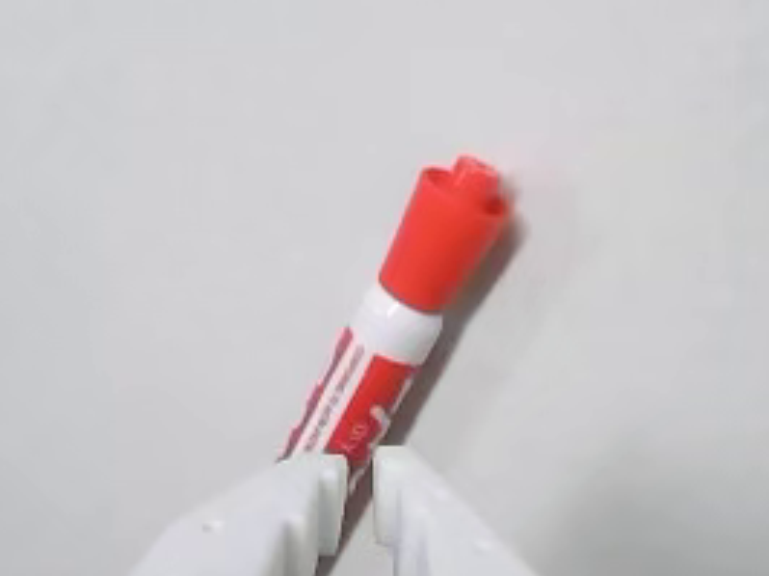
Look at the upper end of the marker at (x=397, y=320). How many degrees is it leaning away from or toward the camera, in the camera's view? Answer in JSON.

{"direction": "toward", "degrees": 30}

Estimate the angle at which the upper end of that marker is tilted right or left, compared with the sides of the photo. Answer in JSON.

{"direction": "right", "degrees": 28}

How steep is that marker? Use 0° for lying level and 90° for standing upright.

5 degrees

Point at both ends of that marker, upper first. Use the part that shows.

(x=482, y=162) and (x=315, y=474)

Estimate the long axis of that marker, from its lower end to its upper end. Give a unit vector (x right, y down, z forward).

(0.41, -0.79, -0.46)

